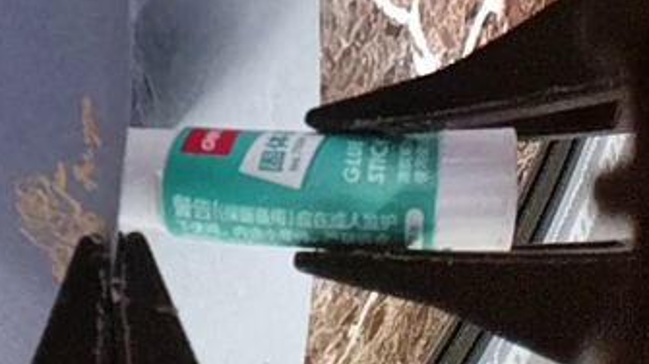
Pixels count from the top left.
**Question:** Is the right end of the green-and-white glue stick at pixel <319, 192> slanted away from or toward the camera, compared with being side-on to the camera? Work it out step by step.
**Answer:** Ends: right <517, 196>; left <123, 172>
Axis, left to right (right, down, forward): [0.98, 0.08, -0.18]
Result: toward

